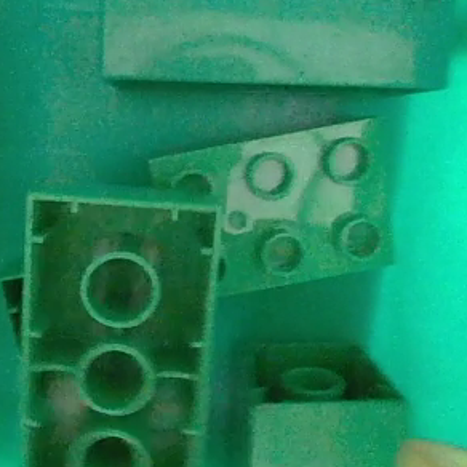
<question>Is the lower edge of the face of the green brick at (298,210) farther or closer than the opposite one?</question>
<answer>Farther.</answer>
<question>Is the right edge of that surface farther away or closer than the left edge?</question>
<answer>Farther away.</answer>
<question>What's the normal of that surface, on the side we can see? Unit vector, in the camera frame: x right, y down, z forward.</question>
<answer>x=0.11, y=0.18, z=-0.98</answer>
